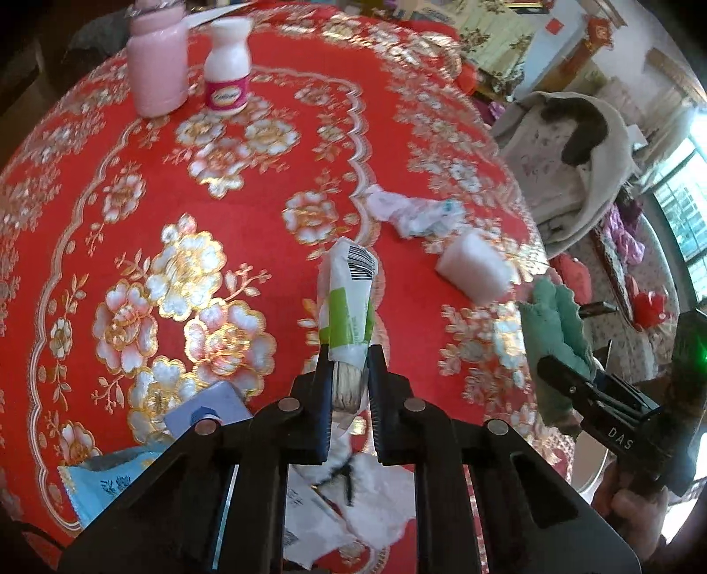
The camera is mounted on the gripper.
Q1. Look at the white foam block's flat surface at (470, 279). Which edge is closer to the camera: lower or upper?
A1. Upper.

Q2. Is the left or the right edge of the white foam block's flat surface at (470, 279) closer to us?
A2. Right.

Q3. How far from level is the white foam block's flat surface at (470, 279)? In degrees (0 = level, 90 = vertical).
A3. 88°.

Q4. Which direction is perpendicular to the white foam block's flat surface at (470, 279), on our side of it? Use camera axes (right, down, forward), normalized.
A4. x=-0.48, y=0.71, z=-0.52

